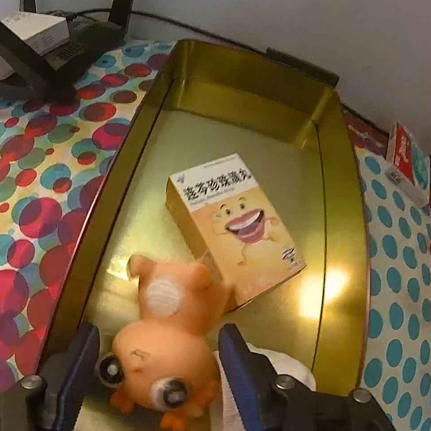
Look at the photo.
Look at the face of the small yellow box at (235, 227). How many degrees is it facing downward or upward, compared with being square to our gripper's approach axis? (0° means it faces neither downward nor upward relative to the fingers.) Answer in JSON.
{"direction": "up", "degrees": 34}
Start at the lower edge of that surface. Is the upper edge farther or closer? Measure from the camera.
Farther.
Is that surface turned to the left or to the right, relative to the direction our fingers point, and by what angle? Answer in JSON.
{"direction": "right", "degrees": 1}
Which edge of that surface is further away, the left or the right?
Right.
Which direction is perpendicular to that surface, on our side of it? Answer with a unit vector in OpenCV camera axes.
x=0.23, y=-0.44, z=-0.87
